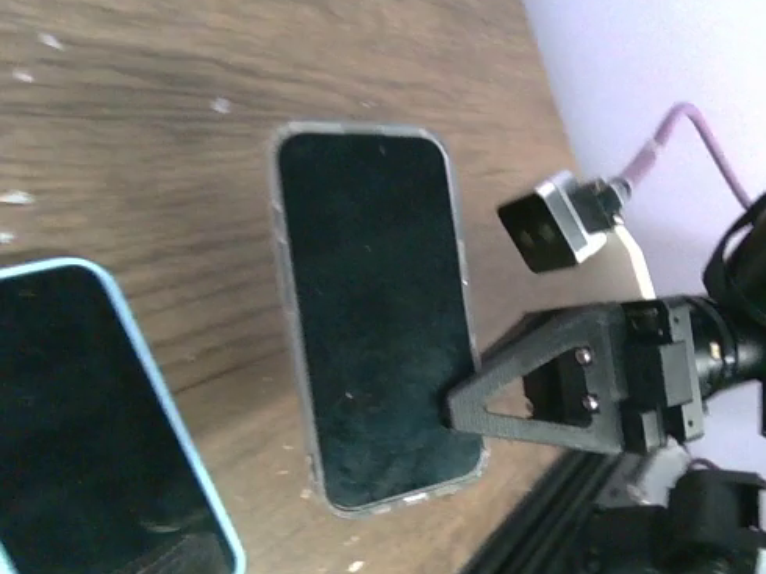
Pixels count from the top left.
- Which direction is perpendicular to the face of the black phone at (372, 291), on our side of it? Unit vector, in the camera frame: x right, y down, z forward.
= [0.37, -0.05, -0.93]
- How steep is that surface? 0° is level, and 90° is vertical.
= 27°.
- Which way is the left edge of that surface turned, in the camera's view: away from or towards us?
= Towards.
